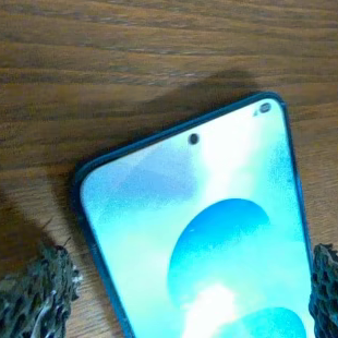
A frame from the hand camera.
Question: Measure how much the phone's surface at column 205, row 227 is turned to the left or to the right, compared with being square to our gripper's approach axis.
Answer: 32° right.

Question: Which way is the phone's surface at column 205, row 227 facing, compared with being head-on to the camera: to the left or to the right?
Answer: Right.

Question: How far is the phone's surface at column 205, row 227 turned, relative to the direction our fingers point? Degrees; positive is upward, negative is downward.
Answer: 17

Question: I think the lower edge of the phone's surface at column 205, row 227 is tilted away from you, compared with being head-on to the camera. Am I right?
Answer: Yes.

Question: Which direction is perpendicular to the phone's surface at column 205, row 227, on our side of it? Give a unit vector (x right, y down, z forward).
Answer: (0.44, 0.20, -0.88)

